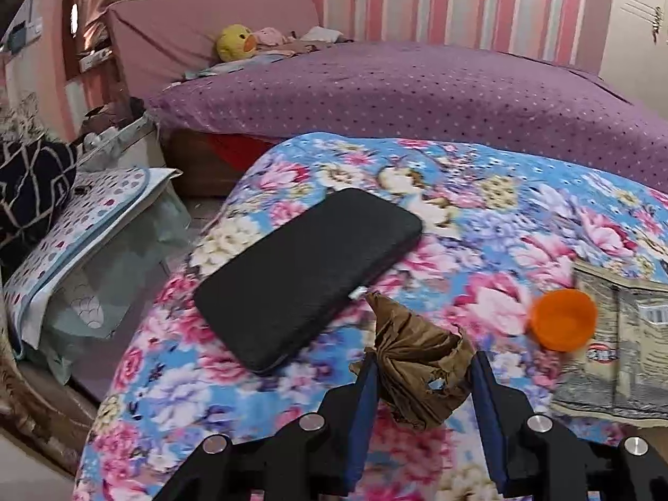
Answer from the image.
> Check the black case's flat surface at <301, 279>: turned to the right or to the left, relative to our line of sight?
To the left.
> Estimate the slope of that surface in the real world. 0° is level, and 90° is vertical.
3°.
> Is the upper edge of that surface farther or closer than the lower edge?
Farther.
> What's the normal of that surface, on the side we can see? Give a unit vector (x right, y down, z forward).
x=-0.07, y=-0.72, z=-0.69
